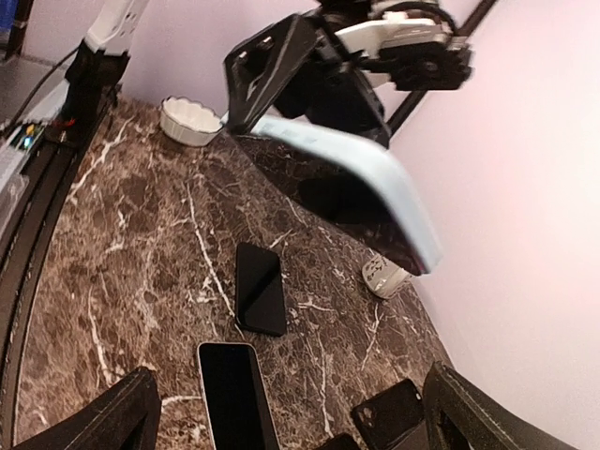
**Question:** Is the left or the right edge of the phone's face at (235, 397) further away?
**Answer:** right

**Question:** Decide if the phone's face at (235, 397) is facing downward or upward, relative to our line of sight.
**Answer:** up

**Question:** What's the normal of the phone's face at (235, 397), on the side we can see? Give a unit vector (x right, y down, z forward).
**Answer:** x=0.54, y=-0.66, z=-0.52

